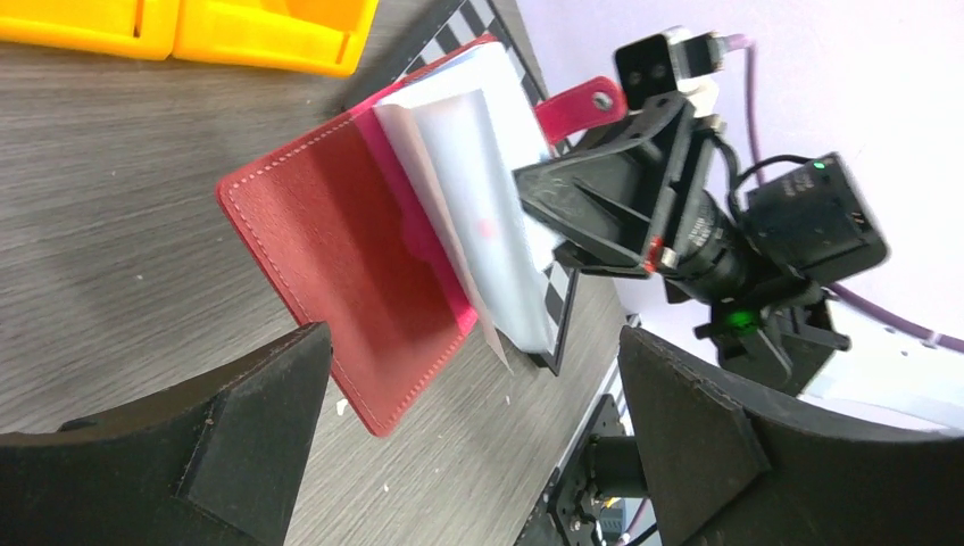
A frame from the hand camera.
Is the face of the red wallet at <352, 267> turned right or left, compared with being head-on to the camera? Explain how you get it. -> Normal (right, down, forward): x=0.77, y=0.01, z=-0.64
Result: right
